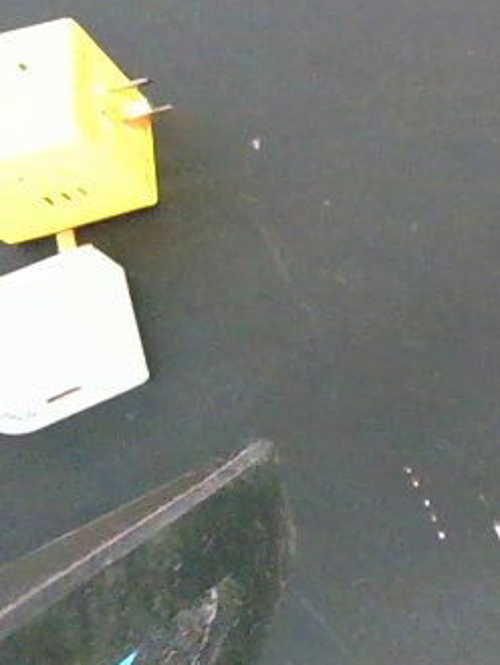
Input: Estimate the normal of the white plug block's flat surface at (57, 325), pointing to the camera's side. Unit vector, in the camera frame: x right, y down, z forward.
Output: (-0.33, -0.36, -0.87)
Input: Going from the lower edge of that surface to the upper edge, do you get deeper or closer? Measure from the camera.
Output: Deeper.
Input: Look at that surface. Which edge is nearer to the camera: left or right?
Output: Right.
